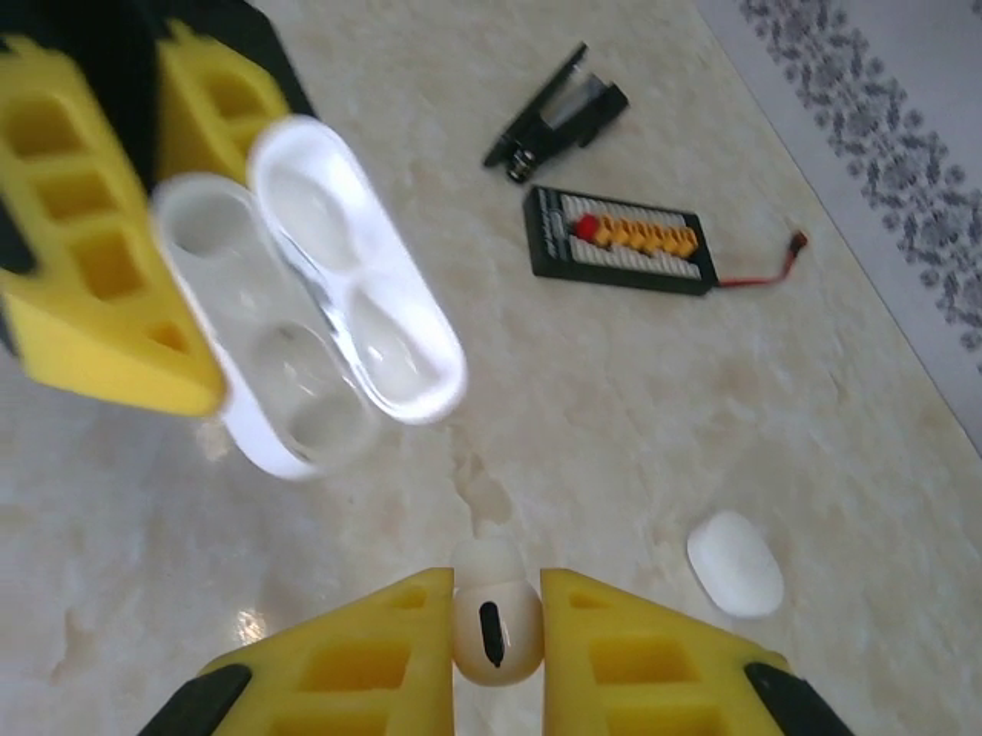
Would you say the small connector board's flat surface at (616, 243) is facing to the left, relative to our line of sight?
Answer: no
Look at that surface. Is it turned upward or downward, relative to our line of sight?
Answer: up
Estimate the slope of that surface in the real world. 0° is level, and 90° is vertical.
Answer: 1 degree
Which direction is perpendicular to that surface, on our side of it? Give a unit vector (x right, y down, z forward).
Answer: x=0.32, y=-0.42, z=-0.85
